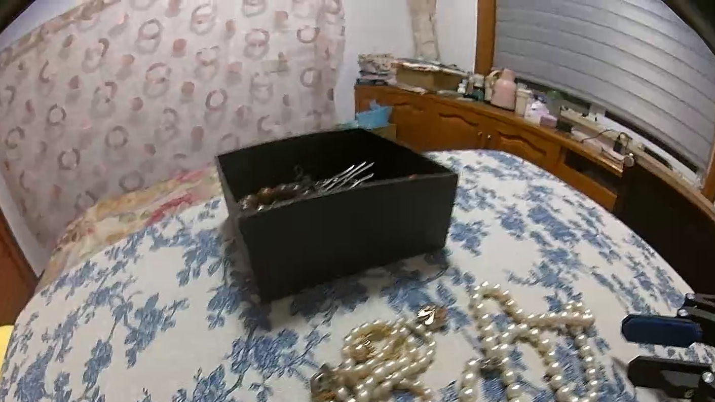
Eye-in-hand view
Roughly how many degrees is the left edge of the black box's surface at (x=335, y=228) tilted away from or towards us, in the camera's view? Towards by 27 deg
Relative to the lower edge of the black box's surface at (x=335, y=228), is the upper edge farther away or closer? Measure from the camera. Closer
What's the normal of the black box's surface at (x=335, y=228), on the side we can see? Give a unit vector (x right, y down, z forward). (0.45, 0.41, -0.79)
